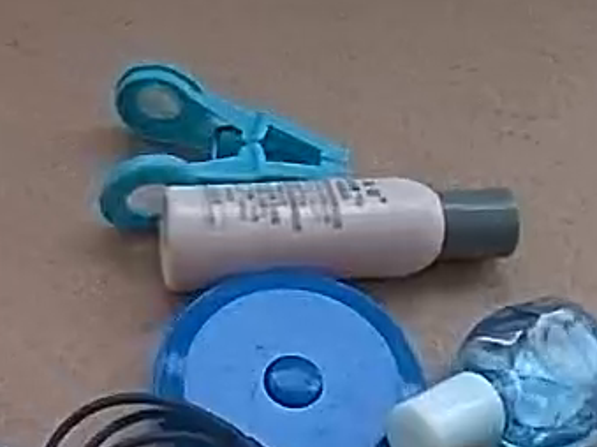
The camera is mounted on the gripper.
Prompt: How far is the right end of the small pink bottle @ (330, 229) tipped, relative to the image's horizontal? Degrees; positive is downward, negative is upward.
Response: -1

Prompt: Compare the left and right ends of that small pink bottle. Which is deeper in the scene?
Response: Right.

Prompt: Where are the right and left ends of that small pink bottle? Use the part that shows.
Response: (522, 228) and (138, 234)

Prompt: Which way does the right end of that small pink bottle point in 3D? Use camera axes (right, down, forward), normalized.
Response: [0.96, -0.01, 0.28]

